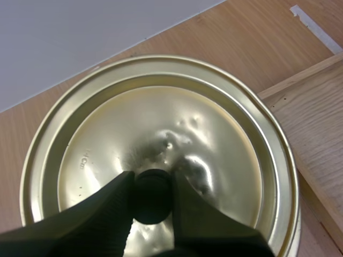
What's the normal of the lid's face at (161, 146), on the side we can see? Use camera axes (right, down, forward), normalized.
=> [-0.06, -0.09, -0.99]
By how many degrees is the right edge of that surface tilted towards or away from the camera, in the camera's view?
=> 6° towards the camera
